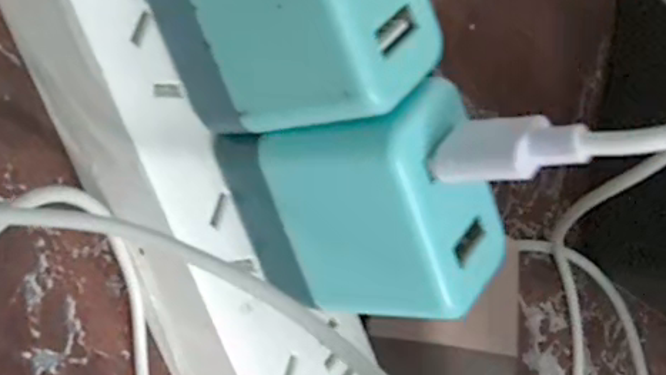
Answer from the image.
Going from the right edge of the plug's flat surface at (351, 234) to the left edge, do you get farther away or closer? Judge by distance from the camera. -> Farther away.
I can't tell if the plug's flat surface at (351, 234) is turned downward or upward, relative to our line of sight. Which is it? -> Downward.
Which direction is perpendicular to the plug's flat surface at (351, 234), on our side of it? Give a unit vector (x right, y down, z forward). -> (-0.47, 0.53, -0.70)
